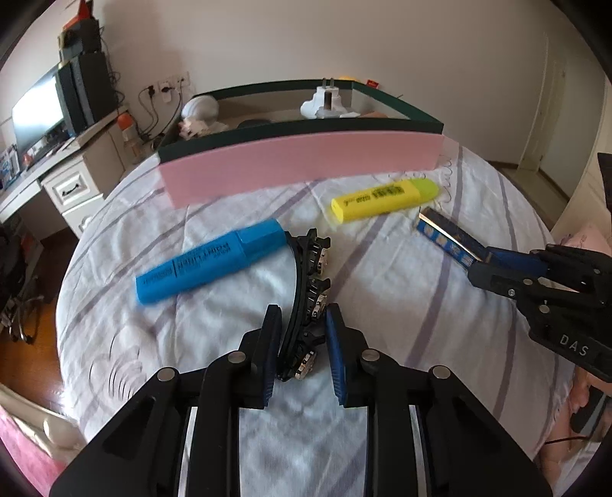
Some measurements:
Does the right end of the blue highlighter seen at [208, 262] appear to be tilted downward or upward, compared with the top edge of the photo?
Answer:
Up.
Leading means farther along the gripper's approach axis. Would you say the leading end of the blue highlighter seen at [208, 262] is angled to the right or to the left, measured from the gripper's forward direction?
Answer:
Right.
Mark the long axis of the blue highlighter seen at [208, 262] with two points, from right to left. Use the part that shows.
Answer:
[283, 230] and [136, 294]
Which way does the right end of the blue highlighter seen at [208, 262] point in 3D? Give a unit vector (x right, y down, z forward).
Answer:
[0.87, -0.38, 0.31]
